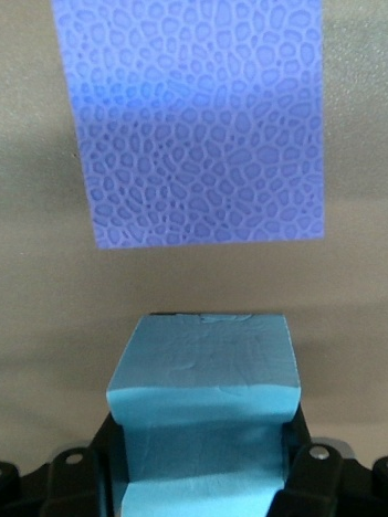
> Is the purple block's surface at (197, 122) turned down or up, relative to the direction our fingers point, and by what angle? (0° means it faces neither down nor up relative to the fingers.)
14° down
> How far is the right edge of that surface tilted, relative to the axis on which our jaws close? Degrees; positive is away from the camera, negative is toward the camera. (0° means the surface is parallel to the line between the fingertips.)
-4
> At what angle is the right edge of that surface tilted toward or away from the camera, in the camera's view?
8° toward
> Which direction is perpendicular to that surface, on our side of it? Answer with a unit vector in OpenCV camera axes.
[-0.14, 0.33, -0.93]
